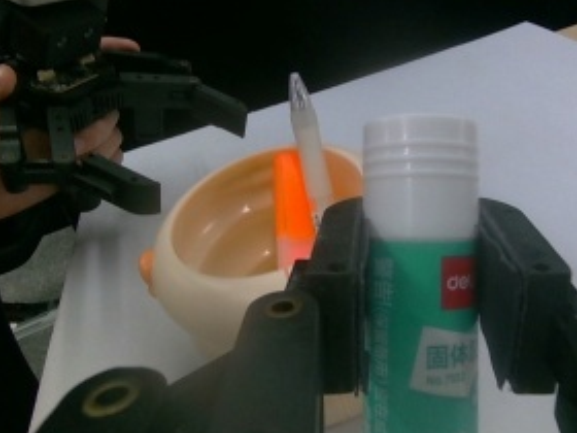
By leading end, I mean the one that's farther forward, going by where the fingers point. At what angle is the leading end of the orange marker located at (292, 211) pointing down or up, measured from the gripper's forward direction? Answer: up by 57°
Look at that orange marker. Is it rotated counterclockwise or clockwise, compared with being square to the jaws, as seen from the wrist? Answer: counterclockwise
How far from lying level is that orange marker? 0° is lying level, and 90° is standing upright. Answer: 35°
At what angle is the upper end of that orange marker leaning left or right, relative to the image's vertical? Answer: left by 5°
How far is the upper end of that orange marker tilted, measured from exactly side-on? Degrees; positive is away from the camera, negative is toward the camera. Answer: 15
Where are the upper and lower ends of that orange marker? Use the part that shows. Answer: (286, 151) and (297, 272)
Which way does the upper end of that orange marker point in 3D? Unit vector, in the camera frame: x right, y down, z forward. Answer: (-0.09, -0.96, 0.25)
